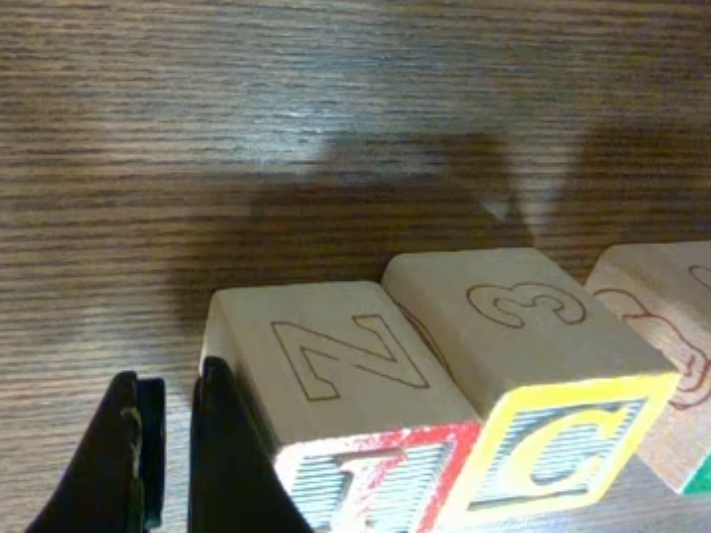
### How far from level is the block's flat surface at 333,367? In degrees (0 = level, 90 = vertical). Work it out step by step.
Normal (right, down, forward): [0.22, -0.82, -0.54]
Up: [0.42, 0.58, -0.69]
Result: 89 degrees

